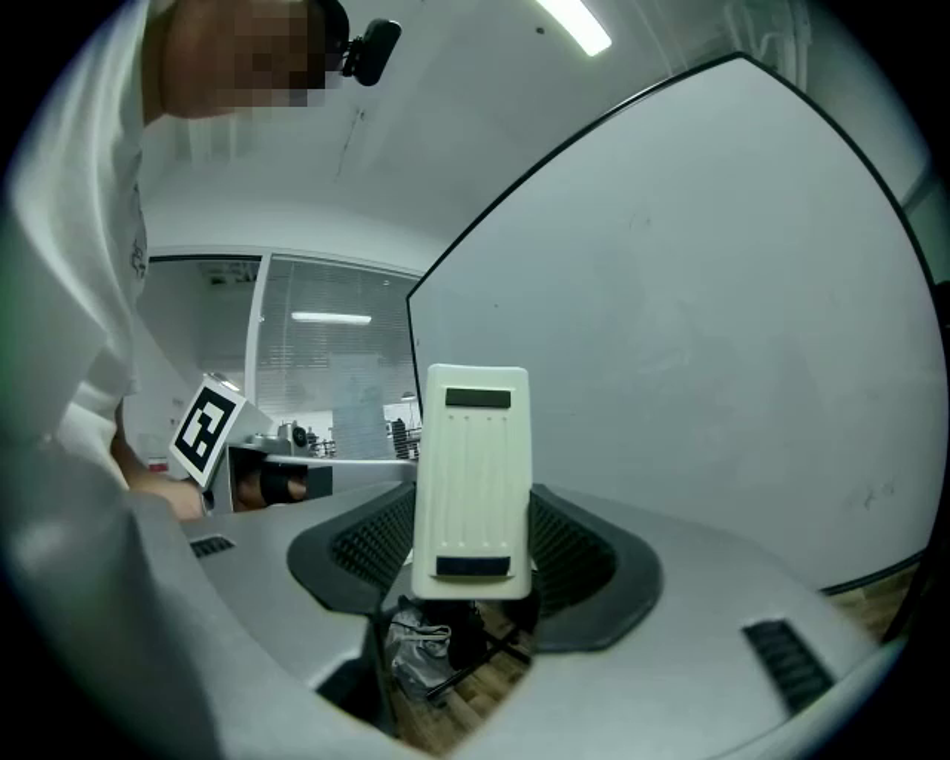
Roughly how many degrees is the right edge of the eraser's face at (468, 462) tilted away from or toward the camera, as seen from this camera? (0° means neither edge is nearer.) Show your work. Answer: Normal (right, down, forward): [0.10, -0.26, -0.96]
Result: Away by 4 degrees.
